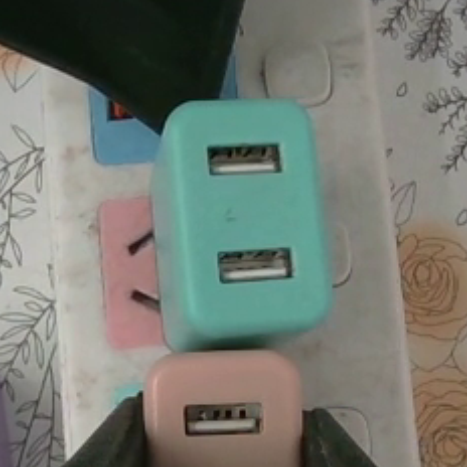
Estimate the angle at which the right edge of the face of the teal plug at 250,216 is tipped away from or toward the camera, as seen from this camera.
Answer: 7° away.
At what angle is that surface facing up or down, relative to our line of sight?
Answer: 16° up.
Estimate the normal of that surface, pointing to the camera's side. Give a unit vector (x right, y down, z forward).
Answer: x=0.09, y=-0.25, z=-0.96
